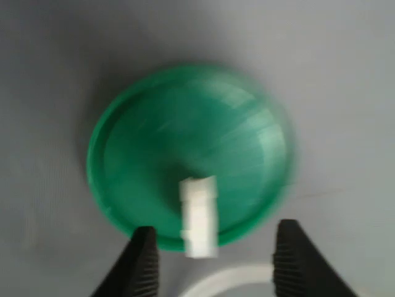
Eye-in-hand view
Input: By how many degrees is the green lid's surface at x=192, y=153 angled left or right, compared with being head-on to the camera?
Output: 0 deg
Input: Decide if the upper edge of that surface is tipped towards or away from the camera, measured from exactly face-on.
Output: towards the camera
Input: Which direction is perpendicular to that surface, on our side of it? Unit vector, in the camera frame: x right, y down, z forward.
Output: x=0.01, y=0.47, z=-0.88
